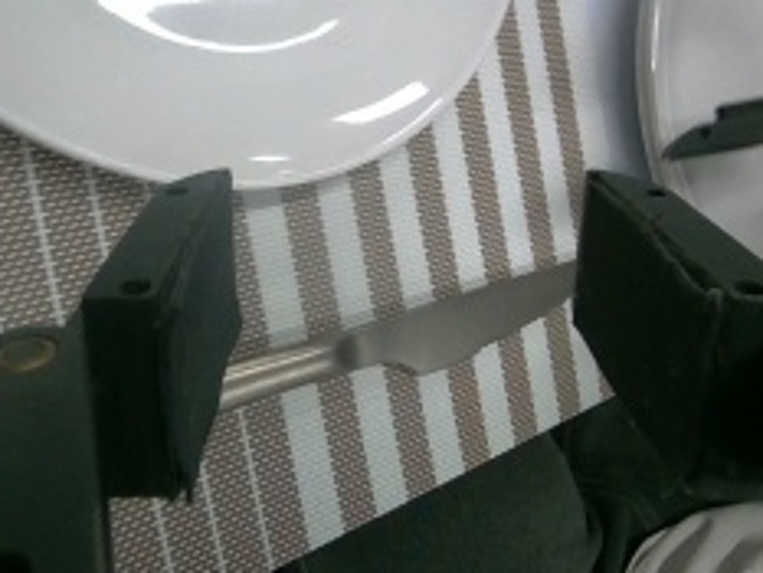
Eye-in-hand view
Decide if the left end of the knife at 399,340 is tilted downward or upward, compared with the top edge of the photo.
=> Down
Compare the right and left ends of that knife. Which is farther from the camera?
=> Right
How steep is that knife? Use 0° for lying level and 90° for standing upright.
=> 1 deg
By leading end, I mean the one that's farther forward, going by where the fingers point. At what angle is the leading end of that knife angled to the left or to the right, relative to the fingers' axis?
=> 56 deg right
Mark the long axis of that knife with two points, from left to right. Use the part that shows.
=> 217,391 and 583,288
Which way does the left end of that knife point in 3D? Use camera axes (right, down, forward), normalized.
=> [-0.79, 0.18, -0.59]
